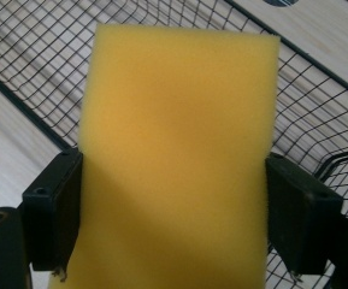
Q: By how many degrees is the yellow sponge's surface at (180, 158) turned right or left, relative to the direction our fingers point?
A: left by 6°
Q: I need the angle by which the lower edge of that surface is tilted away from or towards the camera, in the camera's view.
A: 0°
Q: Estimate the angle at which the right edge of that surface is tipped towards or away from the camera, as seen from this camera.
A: away by 3°
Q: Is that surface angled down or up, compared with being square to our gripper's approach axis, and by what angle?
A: up by 21°
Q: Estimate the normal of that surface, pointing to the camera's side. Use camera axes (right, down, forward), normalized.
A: (0.04, -0.05, -1.00)
